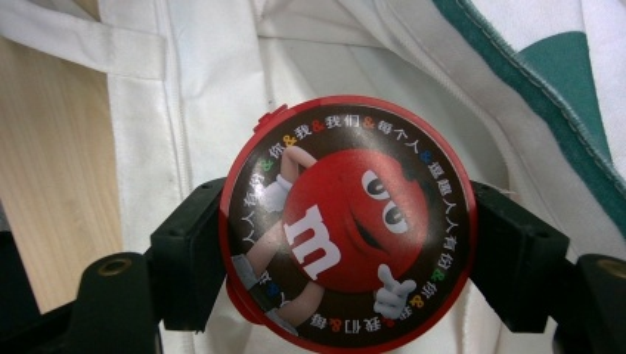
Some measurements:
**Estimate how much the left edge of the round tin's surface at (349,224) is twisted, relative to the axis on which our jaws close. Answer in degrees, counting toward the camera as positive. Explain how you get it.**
Normal (right, down, forward): x=0.00, y=0.03, z=-1.00
Line between the fingertips: x=1.00, y=0.01, z=0.01
Result: 0

